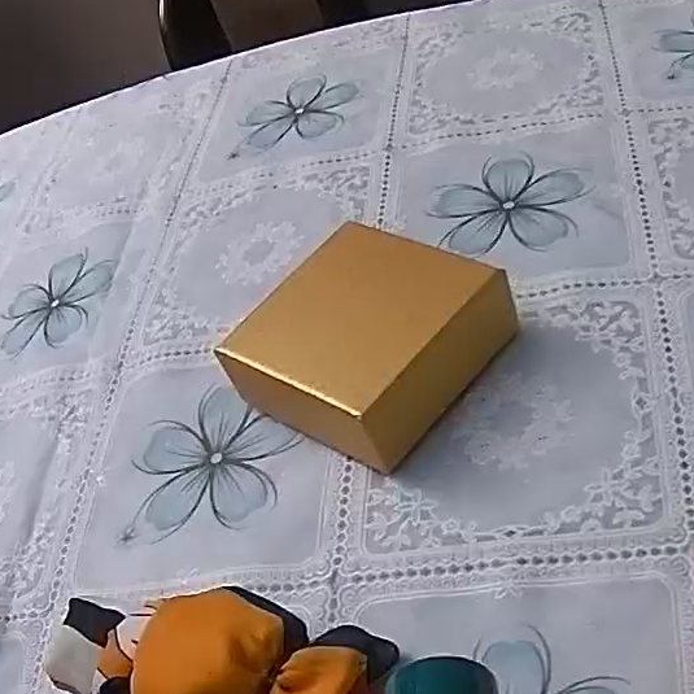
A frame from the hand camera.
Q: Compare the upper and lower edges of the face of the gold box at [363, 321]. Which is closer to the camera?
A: lower
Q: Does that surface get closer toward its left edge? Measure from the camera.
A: no
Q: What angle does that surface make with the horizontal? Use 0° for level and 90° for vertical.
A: 1 deg
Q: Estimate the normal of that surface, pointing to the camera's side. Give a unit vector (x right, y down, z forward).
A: x=-0.32, y=-0.67, z=-0.67
